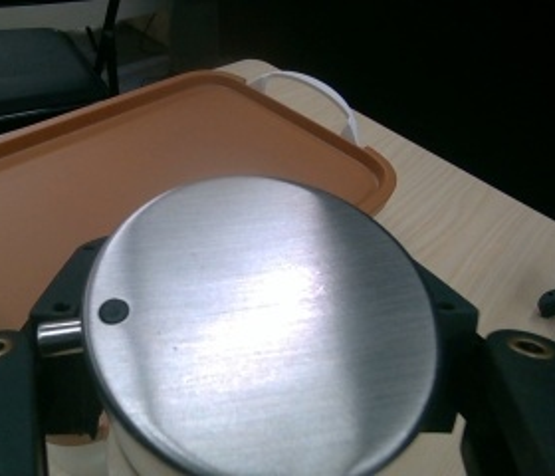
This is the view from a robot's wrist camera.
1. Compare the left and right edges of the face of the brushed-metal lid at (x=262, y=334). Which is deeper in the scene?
The right edge
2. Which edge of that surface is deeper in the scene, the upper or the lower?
The upper edge
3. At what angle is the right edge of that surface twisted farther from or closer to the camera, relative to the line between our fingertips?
1° farther from the camera
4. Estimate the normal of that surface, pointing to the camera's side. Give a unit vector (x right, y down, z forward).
x=0.15, y=-0.66, z=-0.73
